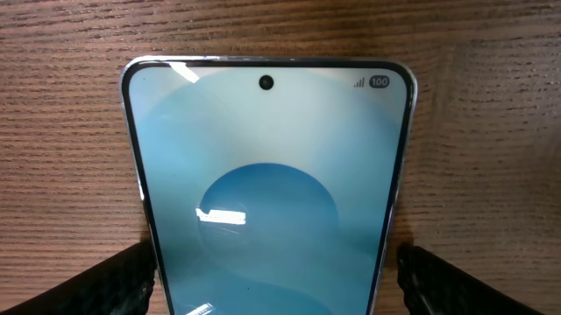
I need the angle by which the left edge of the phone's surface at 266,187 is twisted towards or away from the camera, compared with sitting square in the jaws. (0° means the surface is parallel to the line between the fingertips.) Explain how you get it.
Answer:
Normal (right, down, forward): x=0.00, y=0.38, z=-0.93
Line between the fingertips: x=1.00, y=0.01, z=0.00
Result: towards the camera by 1 deg
